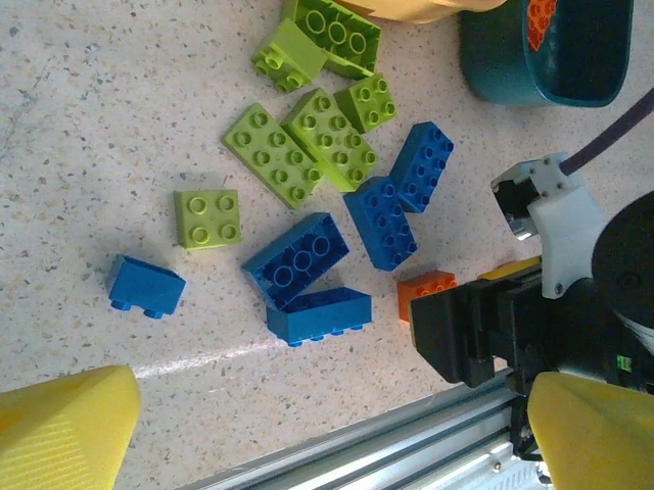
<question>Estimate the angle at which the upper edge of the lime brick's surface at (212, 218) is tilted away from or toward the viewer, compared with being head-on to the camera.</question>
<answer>0°</answer>
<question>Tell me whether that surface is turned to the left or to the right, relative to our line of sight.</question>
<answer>to the right</answer>
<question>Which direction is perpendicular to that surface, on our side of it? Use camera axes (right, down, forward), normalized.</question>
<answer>(0.53, 0.06, -0.85)</answer>
